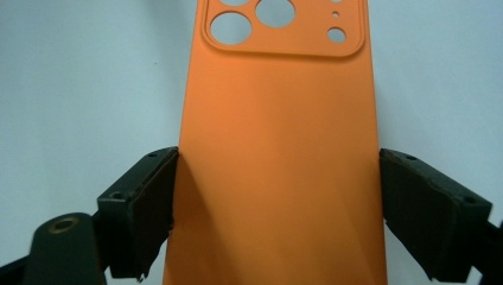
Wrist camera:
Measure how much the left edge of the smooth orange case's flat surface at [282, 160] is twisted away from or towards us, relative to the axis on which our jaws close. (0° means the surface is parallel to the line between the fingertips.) 0 deg
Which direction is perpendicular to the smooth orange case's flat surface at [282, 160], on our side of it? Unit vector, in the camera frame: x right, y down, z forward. [0.01, -0.21, -0.98]
